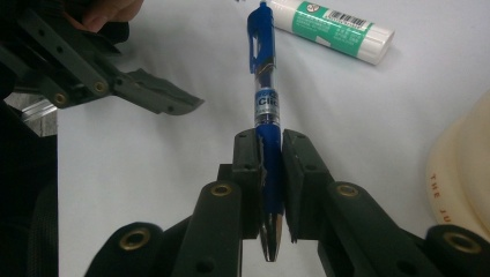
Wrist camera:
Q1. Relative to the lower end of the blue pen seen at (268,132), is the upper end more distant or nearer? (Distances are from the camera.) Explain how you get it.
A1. Ends: upper (259,1); lower (277,261)
Axis, lower to upper (right, down, forward): [-0.02, -0.89, 0.45]
Result: More distant.

